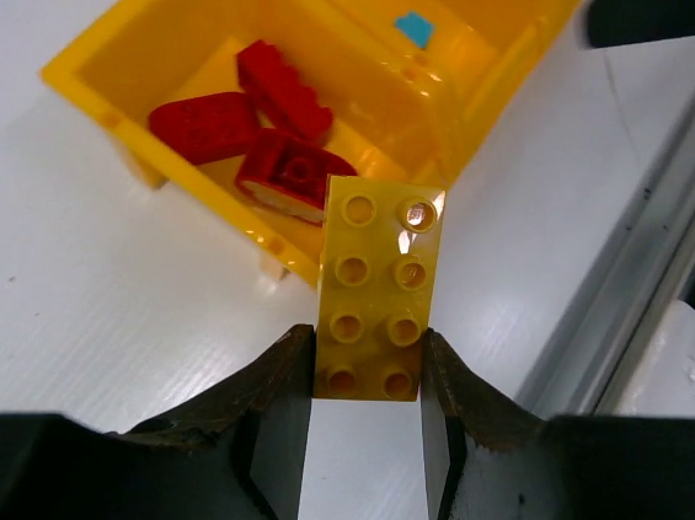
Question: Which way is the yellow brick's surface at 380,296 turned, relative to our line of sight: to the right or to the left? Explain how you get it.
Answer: Normal (right, down, forward): (0.10, 0.13, -0.99)
Result: Right

